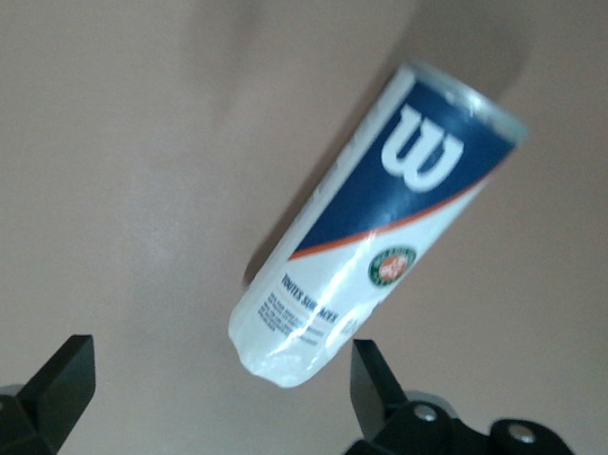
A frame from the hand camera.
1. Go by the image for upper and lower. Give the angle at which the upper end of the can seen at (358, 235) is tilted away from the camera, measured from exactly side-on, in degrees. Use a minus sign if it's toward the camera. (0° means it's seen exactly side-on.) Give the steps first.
Ends: upper (465, 85); lower (256, 376)
Axis, lower to upper (right, down, forward): (0.51, -0.78, -0.37)
Result: -22
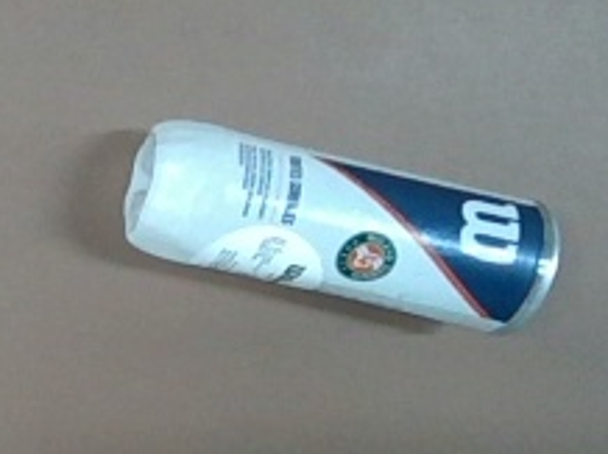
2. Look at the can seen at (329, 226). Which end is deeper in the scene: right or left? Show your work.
Ends: left (132, 176); right (551, 283)
Axis, right to left (right, down, forward): (-0.92, -0.26, -0.30)
Result: right
